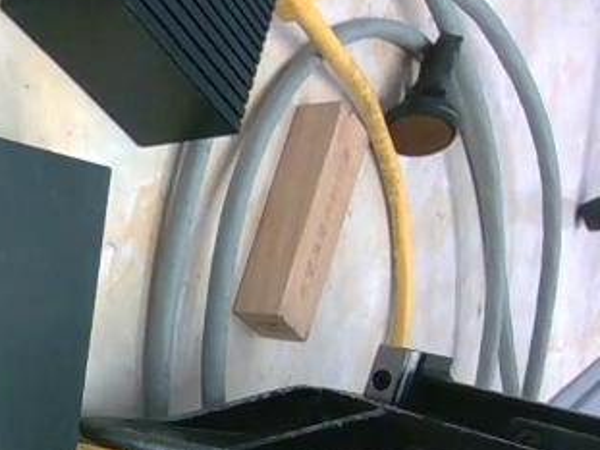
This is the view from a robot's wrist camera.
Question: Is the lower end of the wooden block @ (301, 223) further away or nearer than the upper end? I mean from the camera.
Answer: Nearer.

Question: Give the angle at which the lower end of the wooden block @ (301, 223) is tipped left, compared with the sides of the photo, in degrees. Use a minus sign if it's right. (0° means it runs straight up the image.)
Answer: 18

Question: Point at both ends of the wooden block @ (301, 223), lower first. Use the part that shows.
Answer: (264, 335) and (340, 103)

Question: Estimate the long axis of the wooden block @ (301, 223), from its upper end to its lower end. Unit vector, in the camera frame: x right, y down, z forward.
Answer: x=-0.22, y=0.89, z=-0.39

